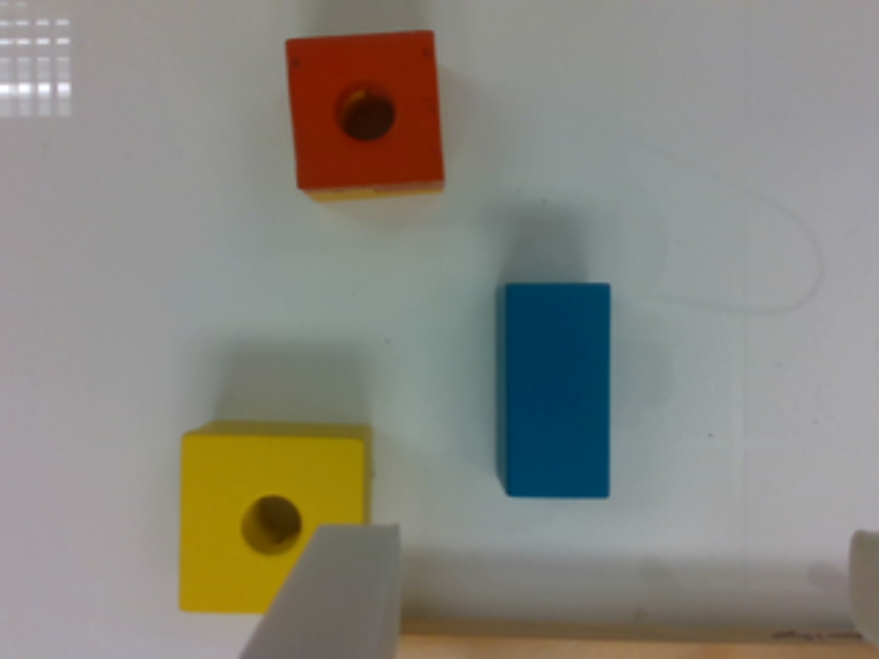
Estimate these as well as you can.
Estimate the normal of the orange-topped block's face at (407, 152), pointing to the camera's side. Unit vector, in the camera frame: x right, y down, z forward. (-0.01, 0.05, -1.00)
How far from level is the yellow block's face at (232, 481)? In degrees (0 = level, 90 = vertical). 1 degree
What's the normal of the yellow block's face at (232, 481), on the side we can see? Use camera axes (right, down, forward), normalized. (-0.02, 0.03, -1.00)
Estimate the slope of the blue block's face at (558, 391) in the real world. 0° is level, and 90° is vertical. 1 degree
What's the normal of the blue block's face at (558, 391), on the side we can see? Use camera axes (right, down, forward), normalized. (-0.02, 0.05, -1.00)
